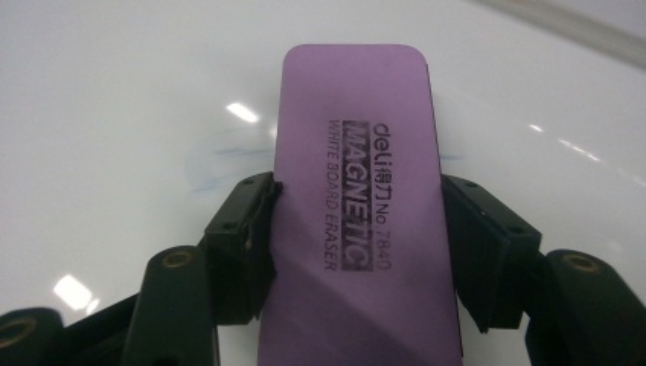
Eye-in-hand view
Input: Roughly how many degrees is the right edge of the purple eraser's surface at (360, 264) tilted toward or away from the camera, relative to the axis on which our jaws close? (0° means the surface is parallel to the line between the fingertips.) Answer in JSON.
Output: {"direction": "toward", "degrees": 3}
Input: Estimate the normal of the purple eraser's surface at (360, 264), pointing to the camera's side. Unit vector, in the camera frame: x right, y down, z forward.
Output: x=-0.04, y=-0.32, z=-0.95
